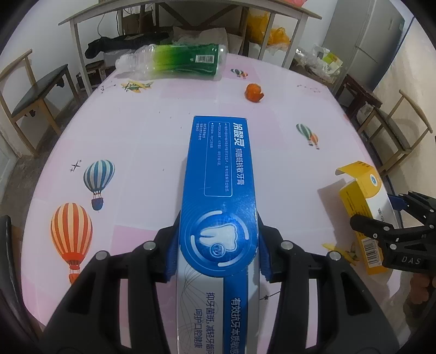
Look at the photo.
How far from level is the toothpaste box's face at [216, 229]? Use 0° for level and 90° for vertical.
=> 6 deg
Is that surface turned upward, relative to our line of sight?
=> Yes
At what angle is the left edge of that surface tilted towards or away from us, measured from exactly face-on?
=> Towards by 2 deg
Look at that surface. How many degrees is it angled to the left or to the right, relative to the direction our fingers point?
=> Right by 2 deg
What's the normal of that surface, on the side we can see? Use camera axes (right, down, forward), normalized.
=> x=0.04, y=-0.48, z=-0.88
